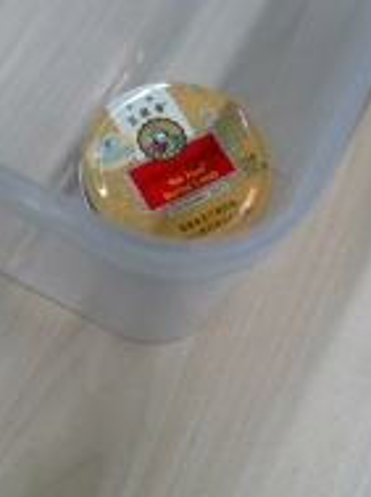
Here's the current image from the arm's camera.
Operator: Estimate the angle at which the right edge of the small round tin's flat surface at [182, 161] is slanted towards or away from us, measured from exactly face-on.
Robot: 8° away
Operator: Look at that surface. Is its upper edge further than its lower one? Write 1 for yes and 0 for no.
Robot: 1
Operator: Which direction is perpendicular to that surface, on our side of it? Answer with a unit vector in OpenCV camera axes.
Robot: x=0.13, y=-0.35, z=-0.93
